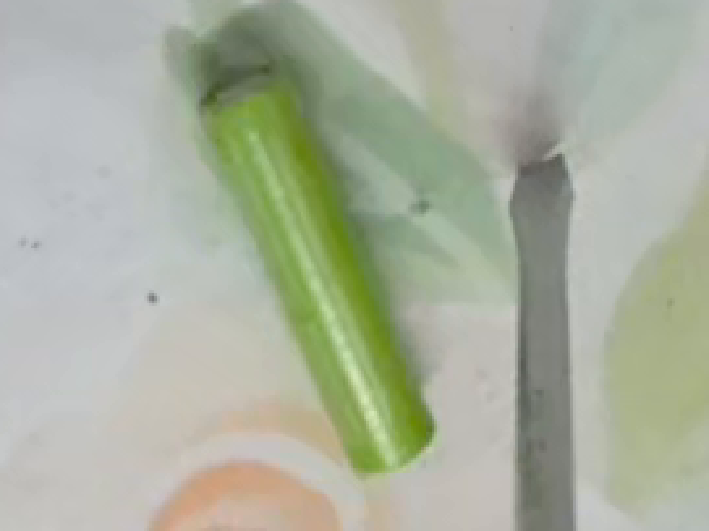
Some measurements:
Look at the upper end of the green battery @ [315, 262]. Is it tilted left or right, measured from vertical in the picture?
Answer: left
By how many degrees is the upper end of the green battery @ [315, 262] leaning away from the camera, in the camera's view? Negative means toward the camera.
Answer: -15
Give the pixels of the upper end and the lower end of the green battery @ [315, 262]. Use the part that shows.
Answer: [231, 63] and [401, 466]
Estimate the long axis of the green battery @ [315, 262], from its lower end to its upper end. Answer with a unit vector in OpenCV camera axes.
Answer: [-0.40, -0.87, -0.27]
